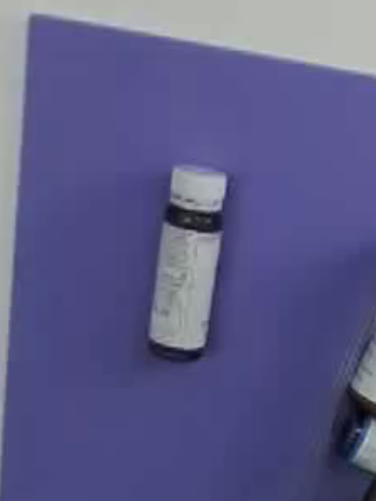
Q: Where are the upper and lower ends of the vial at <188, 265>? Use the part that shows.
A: <200, 167> and <176, 360>
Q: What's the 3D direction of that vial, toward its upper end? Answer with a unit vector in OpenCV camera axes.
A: x=0.13, y=-0.96, z=-0.25
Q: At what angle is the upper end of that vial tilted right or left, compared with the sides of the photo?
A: right by 7 degrees
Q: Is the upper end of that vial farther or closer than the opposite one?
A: closer
